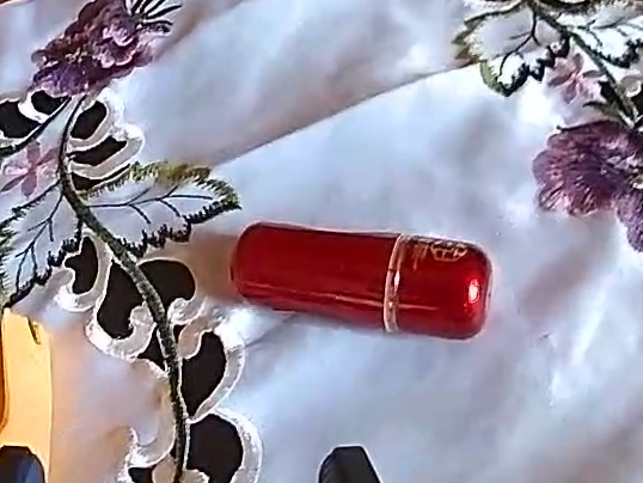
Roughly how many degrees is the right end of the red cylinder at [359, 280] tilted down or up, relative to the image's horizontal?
Down by 8°.

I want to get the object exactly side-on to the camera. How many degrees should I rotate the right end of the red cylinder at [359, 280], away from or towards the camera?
Turn it away from the camera by 19°.

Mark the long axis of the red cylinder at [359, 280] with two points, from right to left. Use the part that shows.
[489, 298] and [230, 263]

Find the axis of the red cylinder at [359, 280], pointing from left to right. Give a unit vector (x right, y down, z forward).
x=0.92, y=0.10, z=-0.38

